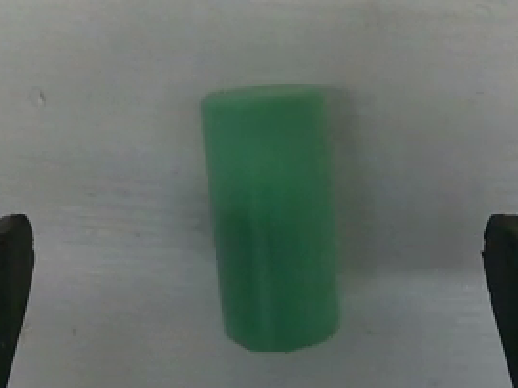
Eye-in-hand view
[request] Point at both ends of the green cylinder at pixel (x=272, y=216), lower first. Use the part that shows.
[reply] (x=284, y=351) and (x=260, y=86)
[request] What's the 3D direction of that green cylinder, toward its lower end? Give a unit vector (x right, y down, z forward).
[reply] (0.09, 0.97, 0.21)
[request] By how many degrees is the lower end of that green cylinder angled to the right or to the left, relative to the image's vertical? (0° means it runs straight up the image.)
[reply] Right by 5 degrees
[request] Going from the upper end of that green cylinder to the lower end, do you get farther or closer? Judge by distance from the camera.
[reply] Farther
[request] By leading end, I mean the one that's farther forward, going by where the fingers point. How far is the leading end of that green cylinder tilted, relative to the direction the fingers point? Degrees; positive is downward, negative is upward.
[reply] -47
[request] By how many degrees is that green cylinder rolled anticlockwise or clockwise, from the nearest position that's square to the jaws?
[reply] Anticlockwise by 7 degrees
